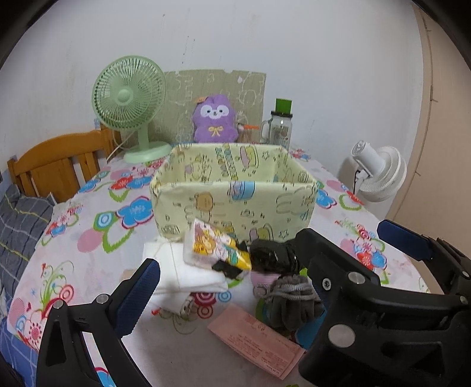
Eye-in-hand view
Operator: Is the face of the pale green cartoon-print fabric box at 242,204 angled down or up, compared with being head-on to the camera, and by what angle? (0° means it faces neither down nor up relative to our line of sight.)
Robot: 35 degrees down
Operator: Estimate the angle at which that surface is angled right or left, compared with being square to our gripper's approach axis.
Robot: 6 degrees right
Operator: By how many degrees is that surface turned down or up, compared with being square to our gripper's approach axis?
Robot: 21 degrees down
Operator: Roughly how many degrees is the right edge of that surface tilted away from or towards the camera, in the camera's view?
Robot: 10 degrees away from the camera
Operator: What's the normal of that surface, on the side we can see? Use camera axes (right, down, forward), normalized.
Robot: [0.11, 0.52, -0.85]
